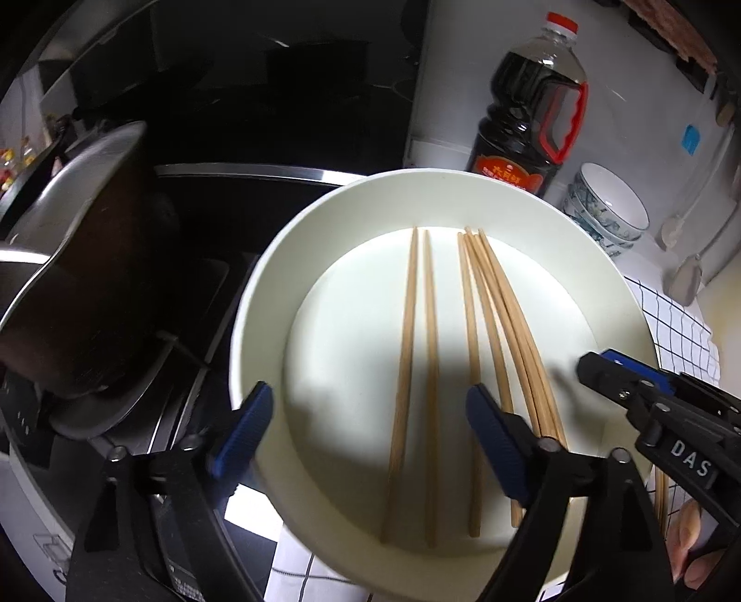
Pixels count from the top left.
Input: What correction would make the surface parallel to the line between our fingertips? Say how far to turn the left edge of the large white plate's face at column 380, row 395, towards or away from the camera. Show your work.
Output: Normal (right, down, forward): x=0.08, y=-0.53, z=-0.84
Line between the fingertips: x=1.00, y=0.01, z=0.01
Result: Turn it away from the camera by 4 degrees.
